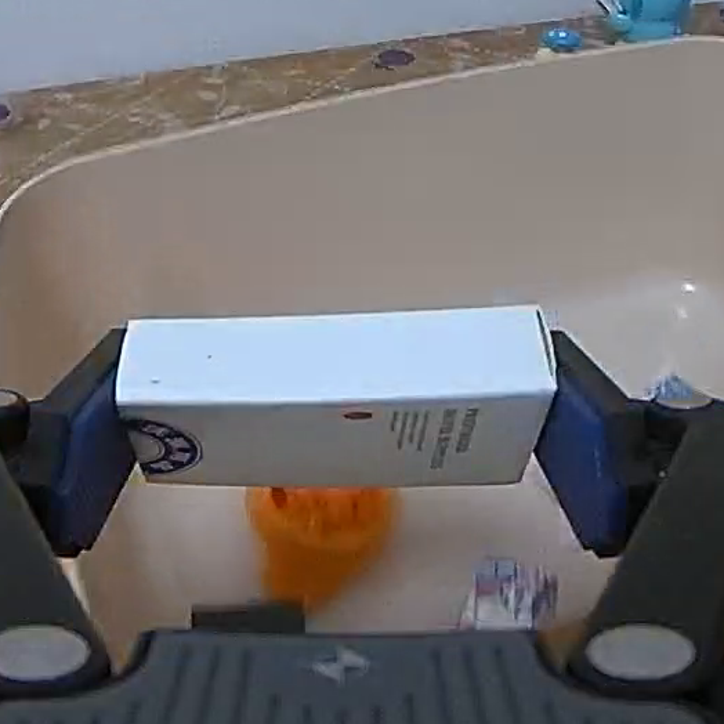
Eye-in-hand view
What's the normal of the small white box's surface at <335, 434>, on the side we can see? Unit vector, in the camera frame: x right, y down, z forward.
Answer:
[0.02, 0.77, -0.64]
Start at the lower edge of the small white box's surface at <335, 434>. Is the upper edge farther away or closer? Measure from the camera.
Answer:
closer
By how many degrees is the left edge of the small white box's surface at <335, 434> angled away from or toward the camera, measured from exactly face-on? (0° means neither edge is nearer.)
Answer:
0°
